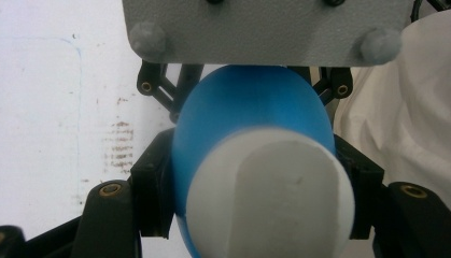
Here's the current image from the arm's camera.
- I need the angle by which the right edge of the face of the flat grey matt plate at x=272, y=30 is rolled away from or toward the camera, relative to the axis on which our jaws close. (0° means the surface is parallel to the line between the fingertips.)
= 1° away from the camera
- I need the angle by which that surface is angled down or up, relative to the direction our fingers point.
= 8° down
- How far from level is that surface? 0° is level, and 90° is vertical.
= 26°
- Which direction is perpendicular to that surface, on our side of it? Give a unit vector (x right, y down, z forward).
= (0.03, 0.44, -0.90)
